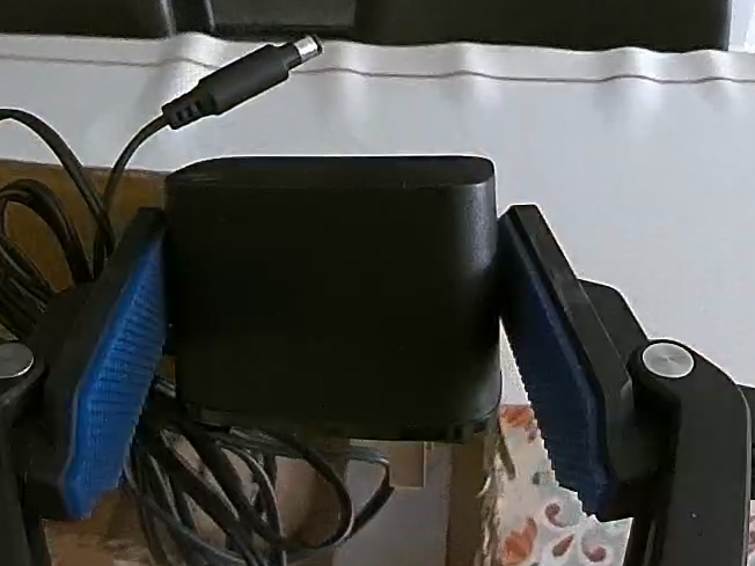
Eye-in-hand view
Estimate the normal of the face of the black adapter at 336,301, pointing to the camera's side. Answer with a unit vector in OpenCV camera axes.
(-0.12, 0.29, -0.95)

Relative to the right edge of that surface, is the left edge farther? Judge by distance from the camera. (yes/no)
yes

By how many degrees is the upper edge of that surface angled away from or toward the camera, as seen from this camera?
19° toward the camera

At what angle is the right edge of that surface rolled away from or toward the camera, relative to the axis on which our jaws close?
10° toward the camera

